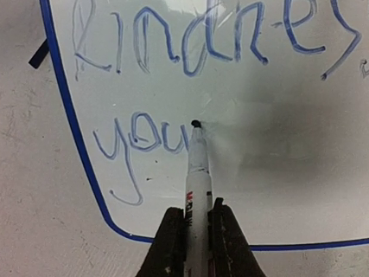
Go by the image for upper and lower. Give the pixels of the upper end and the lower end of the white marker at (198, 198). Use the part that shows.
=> (198, 120) and (197, 276)
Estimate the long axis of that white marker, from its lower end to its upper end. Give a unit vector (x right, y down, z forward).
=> [0.04, -0.56, 0.83]
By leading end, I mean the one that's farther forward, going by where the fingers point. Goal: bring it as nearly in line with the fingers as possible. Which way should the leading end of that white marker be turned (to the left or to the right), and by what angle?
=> turn it 1° left
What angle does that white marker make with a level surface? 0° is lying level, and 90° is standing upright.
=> 33°
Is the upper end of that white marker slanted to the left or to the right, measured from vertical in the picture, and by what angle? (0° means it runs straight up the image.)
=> 0°
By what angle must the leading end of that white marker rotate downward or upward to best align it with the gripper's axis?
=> turn it 6° up
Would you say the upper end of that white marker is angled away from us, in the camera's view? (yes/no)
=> yes
